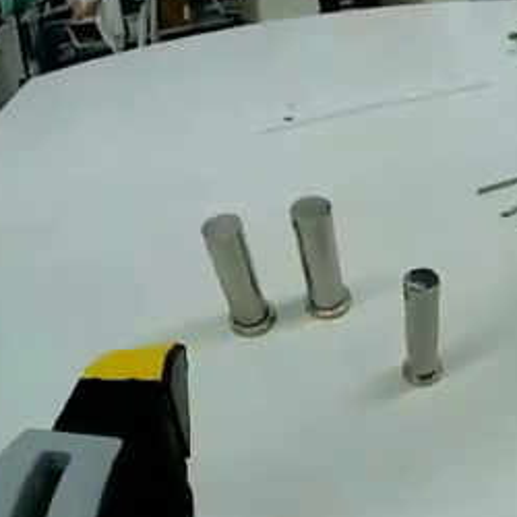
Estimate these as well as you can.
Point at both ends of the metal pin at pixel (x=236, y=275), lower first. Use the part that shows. (x=259, y=334) and (x=217, y=216)
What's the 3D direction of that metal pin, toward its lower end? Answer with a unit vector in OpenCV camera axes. (0.22, 0.76, 0.62)
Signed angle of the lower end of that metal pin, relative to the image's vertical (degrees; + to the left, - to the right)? -19
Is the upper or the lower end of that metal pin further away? Lower.
